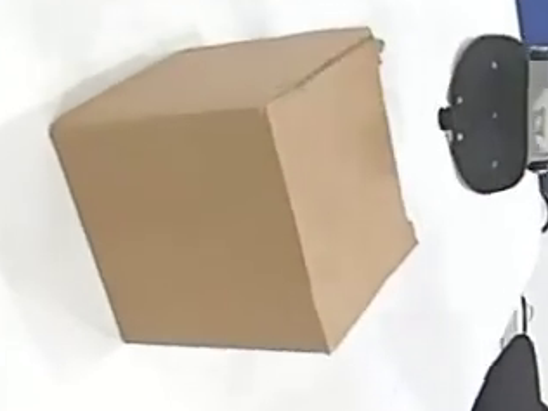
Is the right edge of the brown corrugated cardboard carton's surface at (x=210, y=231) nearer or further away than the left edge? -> nearer
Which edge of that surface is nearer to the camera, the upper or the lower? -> upper
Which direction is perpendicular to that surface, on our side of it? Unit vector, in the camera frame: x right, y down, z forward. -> x=-0.43, y=0.39, z=-0.82
